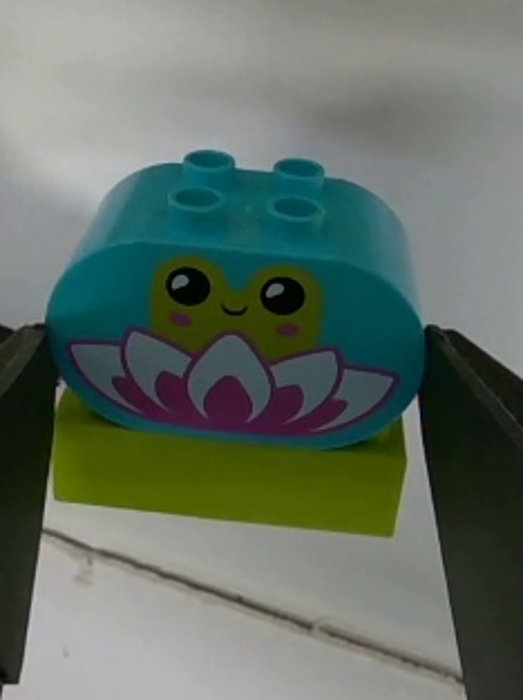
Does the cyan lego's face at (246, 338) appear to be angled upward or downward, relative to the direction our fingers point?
Up.

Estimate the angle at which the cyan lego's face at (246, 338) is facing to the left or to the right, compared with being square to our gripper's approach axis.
Left by 5°.

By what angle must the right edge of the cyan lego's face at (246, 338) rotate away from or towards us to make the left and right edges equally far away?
Turn it away from us by 5°.

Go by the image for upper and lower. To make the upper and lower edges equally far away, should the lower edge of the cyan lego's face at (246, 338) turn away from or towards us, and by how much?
Turn it towards us by 34°.

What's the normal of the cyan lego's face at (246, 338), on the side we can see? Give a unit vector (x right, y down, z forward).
[-0.06, 0.56, -0.83]

